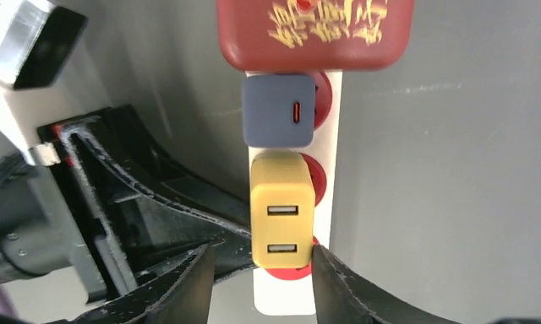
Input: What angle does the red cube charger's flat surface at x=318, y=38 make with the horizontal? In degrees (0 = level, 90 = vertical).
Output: 3 degrees
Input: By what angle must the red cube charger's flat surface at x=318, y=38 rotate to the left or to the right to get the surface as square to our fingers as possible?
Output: Turn it 6 degrees to the right
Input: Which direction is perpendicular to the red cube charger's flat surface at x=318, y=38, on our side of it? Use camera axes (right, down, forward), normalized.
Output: (-0.09, 0.35, -0.93)
